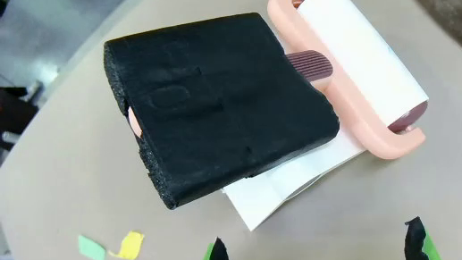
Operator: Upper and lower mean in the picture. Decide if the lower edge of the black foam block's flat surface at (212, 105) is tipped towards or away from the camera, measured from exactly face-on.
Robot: towards
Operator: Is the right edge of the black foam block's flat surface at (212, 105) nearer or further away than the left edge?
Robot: further away
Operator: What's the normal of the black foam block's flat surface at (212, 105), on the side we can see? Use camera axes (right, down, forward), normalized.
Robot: x=0.26, y=-0.48, z=-0.84
